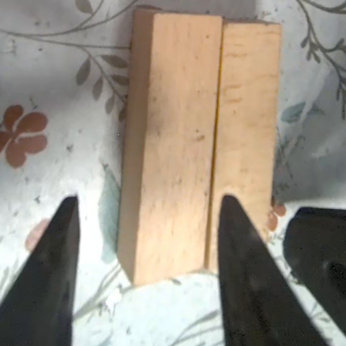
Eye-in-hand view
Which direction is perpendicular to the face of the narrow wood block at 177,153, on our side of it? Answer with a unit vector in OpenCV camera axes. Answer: (0.49, 0.39, -0.78)
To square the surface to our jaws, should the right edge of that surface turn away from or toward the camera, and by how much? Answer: Turn it 25 degrees toward the camera
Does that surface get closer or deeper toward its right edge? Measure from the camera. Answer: Deeper
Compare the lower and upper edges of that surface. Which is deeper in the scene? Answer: The lower edge
